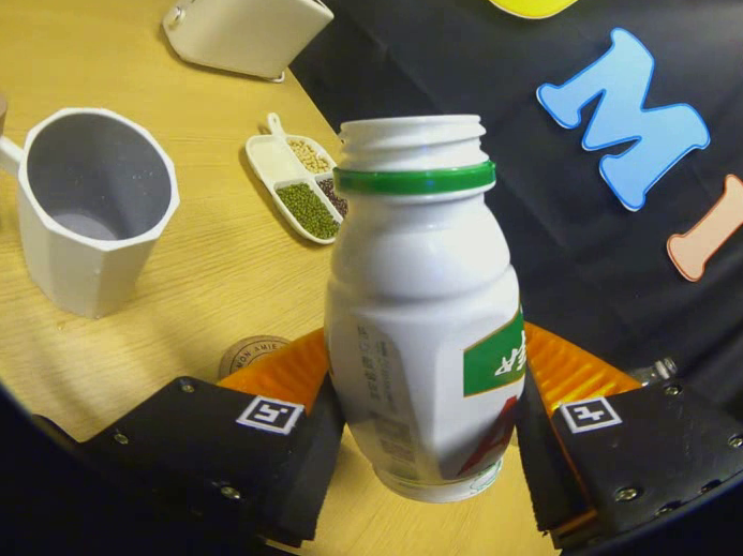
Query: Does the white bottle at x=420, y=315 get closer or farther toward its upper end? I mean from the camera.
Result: closer
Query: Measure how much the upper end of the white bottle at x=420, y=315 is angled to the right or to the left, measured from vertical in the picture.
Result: left by 6°
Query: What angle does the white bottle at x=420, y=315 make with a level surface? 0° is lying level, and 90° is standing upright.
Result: 36°
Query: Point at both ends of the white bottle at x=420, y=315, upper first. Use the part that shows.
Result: x=404, y=116 and x=443, y=503
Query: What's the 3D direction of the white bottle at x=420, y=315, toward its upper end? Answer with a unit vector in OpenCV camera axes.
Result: [-0.09, -0.95, -0.29]
